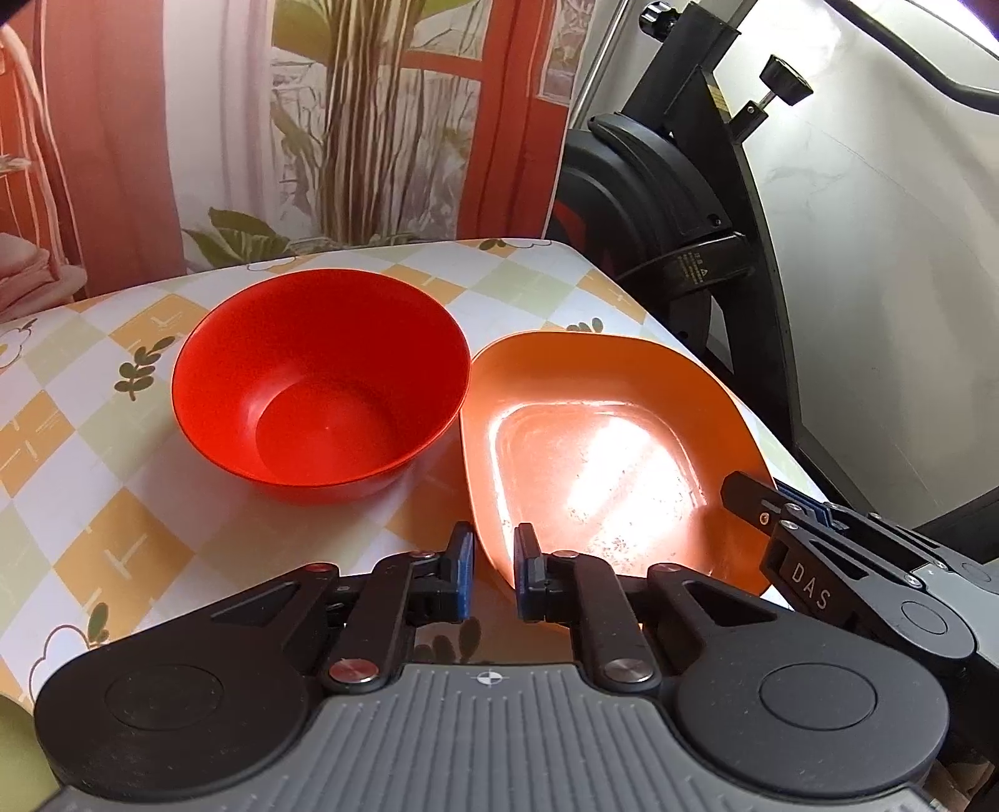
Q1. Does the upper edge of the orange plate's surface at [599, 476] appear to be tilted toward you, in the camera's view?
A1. No

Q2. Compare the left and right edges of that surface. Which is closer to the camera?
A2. Left

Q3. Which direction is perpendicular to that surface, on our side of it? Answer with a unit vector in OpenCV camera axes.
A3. x=0.22, y=-0.60, z=-0.77

